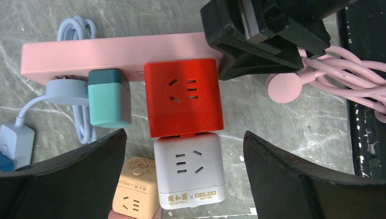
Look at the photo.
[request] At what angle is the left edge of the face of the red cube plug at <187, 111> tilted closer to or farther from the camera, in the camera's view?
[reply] closer by 3°
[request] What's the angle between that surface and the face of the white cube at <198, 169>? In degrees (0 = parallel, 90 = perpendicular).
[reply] 4°
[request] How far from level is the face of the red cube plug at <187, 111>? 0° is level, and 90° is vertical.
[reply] 22°
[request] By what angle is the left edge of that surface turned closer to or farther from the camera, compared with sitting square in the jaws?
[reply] closer by 5°
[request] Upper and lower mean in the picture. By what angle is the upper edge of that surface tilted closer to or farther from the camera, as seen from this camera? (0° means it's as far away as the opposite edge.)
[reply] farther by 7°
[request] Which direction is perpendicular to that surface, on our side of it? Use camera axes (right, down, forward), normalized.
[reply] x=0.09, y=-0.13, z=-0.99
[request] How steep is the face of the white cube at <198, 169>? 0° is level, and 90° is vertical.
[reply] 19°
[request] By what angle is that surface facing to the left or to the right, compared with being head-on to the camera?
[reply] right by 6°
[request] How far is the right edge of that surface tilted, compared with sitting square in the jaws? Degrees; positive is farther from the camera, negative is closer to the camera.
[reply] 5
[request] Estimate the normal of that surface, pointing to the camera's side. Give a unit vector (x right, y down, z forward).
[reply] x=0.08, y=-0.07, z=-0.99
